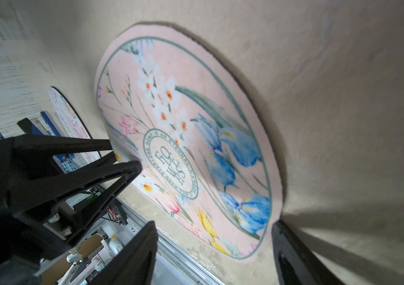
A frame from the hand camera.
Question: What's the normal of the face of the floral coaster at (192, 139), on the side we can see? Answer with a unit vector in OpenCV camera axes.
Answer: x=-0.61, y=0.48, z=-0.64

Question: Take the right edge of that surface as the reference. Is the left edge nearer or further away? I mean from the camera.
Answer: further away

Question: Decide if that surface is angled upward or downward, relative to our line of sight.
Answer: down

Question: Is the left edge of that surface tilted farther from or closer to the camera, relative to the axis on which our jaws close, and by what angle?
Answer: 33 deg farther

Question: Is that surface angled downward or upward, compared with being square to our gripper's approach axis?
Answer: down

